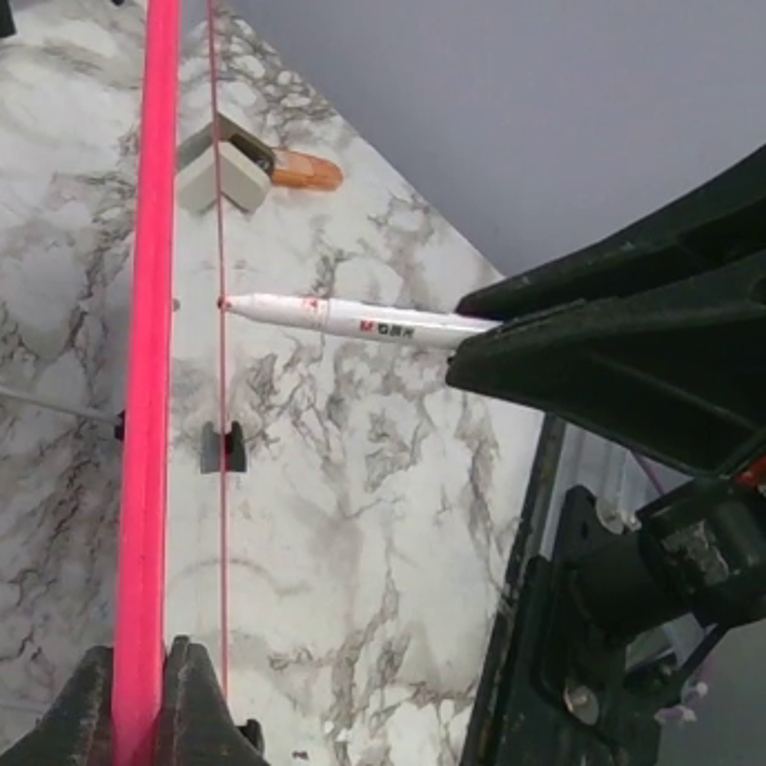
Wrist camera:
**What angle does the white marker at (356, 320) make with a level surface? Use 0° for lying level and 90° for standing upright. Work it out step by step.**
Ends: left (221, 303); right (495, 337)
Axis, right to left (right, down, forward): (-0.98, -0.14, -0.14)
Up: (0.66, -0.52, -0.54)
Result: 30 degrees.

